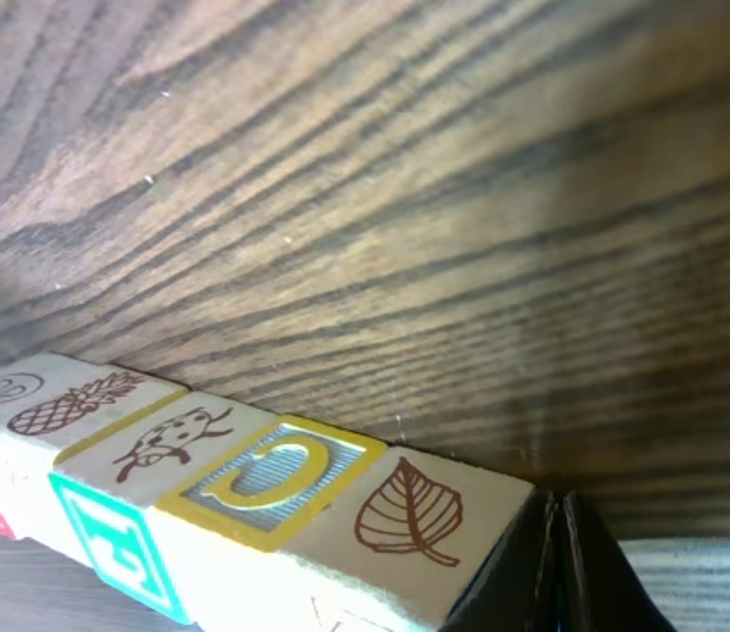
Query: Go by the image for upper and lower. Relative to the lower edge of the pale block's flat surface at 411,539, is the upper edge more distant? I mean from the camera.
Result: yes
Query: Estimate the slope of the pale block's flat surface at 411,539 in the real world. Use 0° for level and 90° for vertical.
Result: 87 degrees
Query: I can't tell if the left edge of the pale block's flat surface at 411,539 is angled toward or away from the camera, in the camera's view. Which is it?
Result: away from the camera
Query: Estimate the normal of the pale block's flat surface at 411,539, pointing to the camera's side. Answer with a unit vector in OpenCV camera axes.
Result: x=-0.21, y=-0.87, z=-0.44
